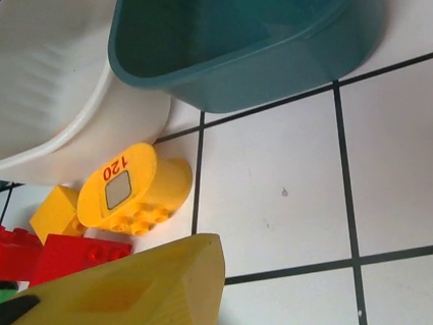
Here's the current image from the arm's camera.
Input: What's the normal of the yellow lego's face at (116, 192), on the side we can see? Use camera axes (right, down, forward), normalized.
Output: (-0.61, -0.31, -0.73)
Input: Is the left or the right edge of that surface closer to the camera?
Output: The right edge
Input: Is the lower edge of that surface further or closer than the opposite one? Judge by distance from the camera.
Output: Closer
